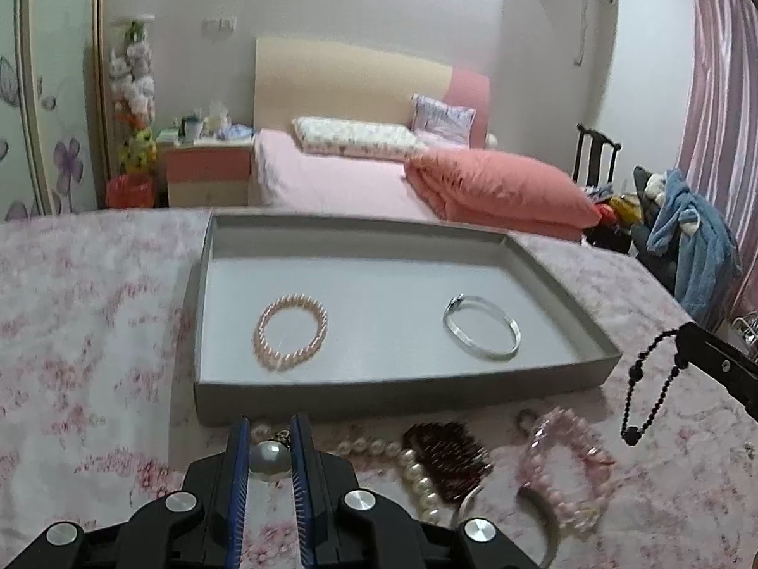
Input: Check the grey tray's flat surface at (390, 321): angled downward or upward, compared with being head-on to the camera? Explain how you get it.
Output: Normal (right, down, forward): x=0.22, y=-0.83, z=-0.52
Result: upward
